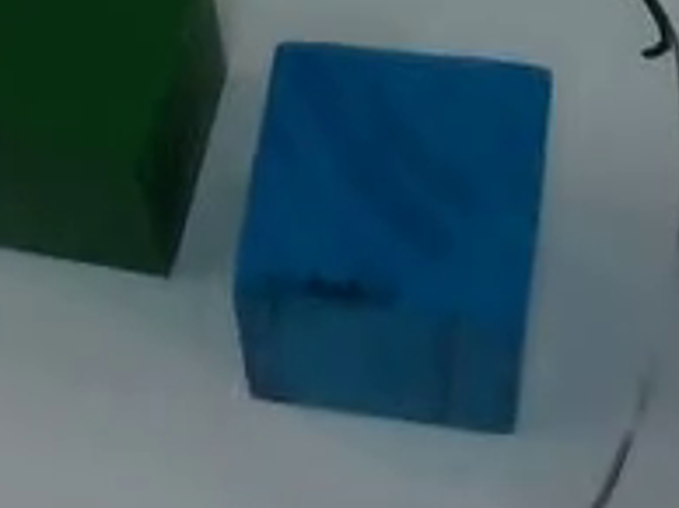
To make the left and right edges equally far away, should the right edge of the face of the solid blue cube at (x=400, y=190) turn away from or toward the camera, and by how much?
Turn it 1 deg away from the camera
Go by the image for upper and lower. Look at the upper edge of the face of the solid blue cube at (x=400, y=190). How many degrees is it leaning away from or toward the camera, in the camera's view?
26 deg away from the camera
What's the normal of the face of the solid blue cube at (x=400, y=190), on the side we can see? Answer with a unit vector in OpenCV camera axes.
[-0.03, -0.42, -0.91]
